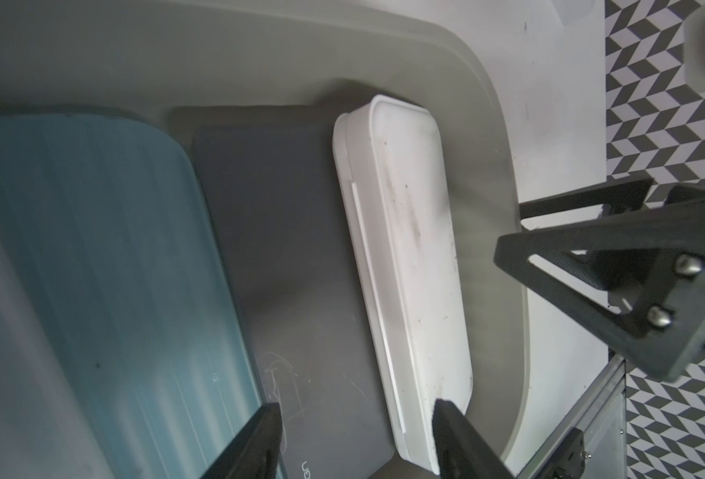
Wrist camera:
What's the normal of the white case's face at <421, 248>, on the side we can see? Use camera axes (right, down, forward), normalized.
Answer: [0.68, -0.02, -0.73]
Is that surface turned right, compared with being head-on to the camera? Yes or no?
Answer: Yes
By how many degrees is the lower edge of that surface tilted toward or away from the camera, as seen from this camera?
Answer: 0 deg
